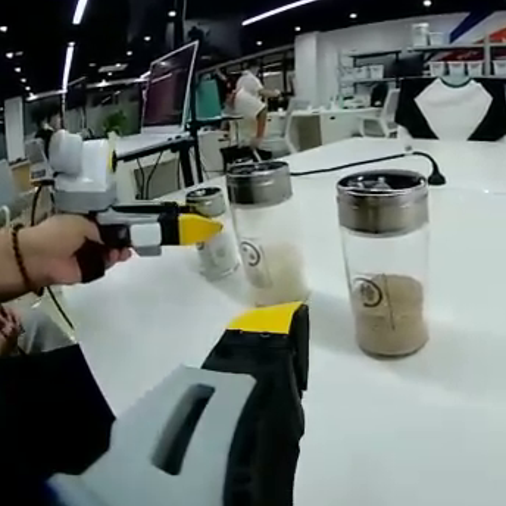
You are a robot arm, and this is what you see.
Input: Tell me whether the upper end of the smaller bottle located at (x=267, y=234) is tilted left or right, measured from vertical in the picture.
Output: Left.
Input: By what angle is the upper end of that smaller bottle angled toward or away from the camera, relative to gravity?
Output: 1° away.
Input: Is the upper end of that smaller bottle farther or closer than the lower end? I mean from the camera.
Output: Closer.
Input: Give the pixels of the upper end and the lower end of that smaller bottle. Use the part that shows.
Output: (x=259, y=162) and (x=281, y=304)
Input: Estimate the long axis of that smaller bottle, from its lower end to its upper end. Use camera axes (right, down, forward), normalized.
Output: [-0.16, -0.90, -0.41]
